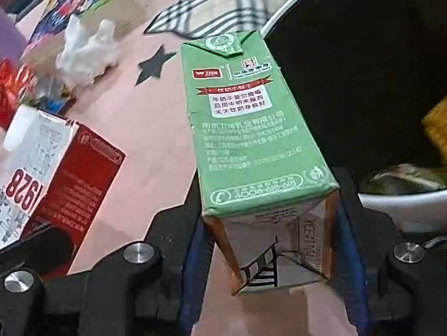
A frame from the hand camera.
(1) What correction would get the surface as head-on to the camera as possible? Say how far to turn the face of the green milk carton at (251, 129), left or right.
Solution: Turn it right by 9°.
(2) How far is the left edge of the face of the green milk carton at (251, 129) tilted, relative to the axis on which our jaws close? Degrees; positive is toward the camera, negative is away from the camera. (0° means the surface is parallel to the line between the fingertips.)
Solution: -5
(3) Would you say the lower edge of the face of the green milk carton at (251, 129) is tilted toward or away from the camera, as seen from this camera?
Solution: Toward the camera.
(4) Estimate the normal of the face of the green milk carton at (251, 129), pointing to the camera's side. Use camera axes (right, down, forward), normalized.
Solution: [-0.15, -0.68, -0.72]
